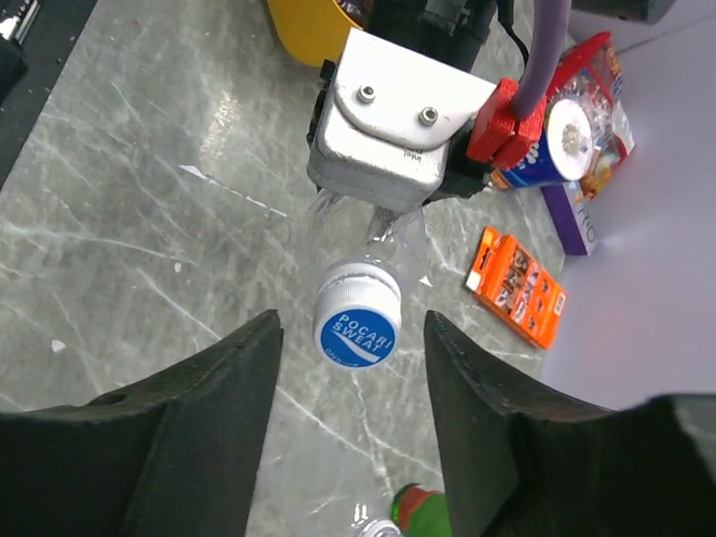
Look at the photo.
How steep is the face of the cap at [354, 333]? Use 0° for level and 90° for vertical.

47°.

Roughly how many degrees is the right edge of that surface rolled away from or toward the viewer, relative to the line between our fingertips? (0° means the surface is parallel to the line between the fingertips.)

1° toward.

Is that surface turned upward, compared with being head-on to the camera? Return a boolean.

False

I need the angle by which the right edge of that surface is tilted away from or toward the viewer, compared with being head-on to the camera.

4° toward.

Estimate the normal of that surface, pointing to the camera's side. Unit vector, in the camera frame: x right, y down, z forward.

x=-0.05, y=0.54, z=-0.84

